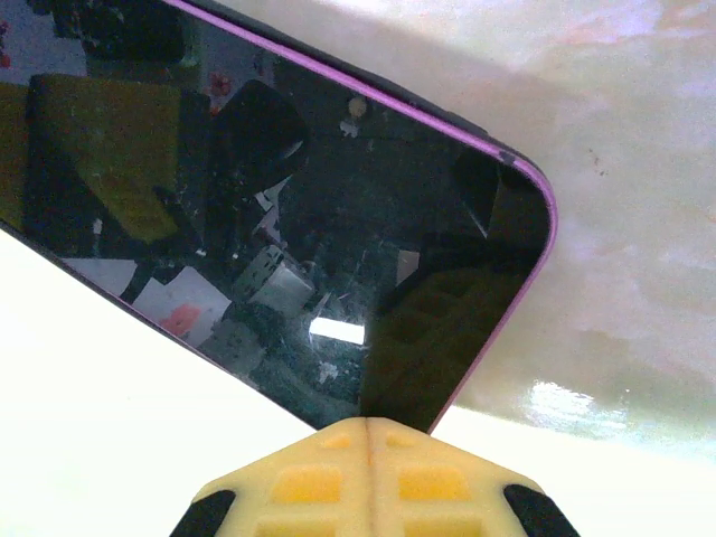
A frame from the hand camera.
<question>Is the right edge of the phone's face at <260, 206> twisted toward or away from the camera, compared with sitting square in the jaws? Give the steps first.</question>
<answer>Normal (right, down, forward): x=-0.30, y=0.27, z=-0.92
Line between the fingertips: x=1.00, y=-0.03, z=-0.02
Result: Toward the camera.</answer>
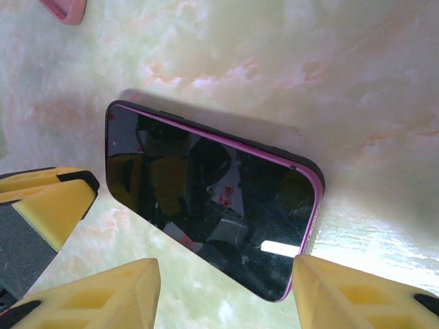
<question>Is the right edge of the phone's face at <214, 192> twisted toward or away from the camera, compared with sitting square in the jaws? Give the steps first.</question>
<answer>Normal (right, down, forward): x=-0.59, y=0.22, z=-0.78
Line between the fingertips: x=1.00, y=-0.03, z=-0.02
Result: Toward the camera.</answer>
